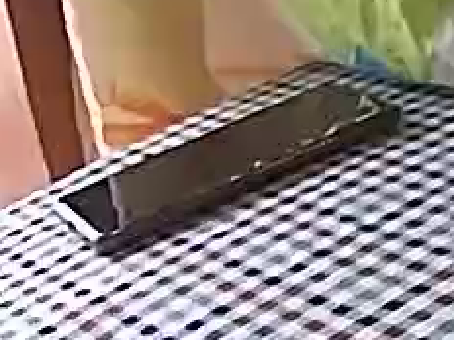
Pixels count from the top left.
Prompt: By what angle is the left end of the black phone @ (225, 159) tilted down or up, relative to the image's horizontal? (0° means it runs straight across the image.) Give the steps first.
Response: Ends: left (66, 231); right (386, 92)
Result: 23° down

